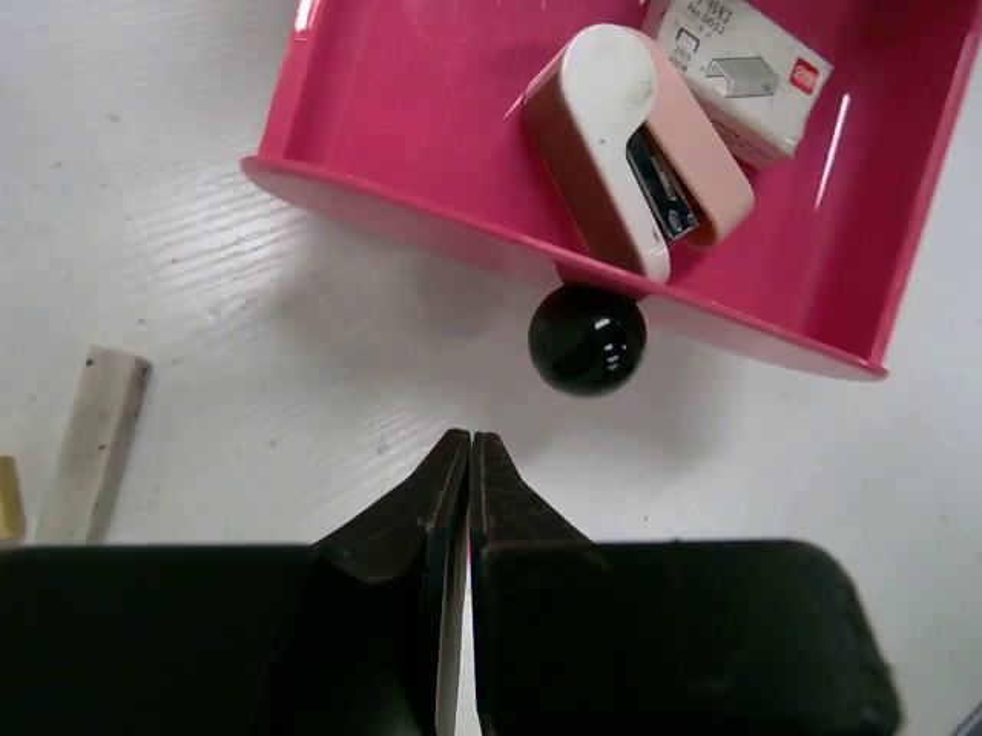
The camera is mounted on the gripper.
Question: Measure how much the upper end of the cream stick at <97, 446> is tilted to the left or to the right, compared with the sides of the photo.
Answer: 17° right

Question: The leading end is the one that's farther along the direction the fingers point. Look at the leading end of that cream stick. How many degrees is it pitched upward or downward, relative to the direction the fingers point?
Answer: 30° up

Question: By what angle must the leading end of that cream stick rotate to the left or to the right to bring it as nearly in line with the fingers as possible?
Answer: turn it 14° left

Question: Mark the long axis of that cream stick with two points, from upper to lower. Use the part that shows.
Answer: <125, 352> and <67, 546>

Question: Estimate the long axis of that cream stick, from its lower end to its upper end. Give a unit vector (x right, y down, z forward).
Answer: [0.20, -0.96, 0.17]

